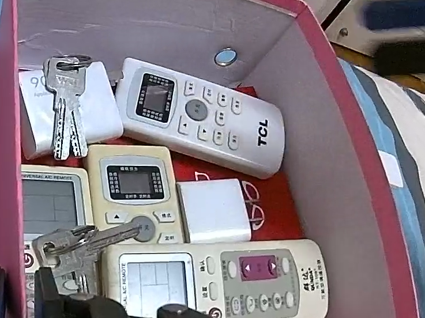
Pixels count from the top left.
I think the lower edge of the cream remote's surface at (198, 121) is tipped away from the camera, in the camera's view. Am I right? No
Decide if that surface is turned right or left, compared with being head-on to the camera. Right
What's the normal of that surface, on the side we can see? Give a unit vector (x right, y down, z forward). x=0.36, y=-0.39, z=-0.84
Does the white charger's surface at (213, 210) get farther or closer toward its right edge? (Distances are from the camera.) Farther
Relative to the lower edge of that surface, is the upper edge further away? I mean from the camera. Yes
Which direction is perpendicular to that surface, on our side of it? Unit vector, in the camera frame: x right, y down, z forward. x=0.26, y=-0.56, z=-0.79
